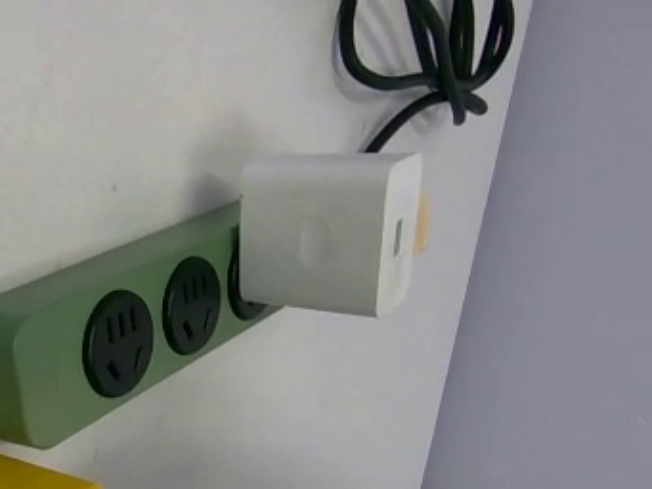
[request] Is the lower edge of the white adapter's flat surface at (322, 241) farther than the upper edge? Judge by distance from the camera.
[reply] yes
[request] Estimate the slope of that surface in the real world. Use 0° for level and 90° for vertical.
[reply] 89 degrees
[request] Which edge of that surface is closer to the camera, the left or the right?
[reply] right
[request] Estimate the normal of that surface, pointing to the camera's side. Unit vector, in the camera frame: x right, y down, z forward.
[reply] [-0.43, 0.22, -0.88]
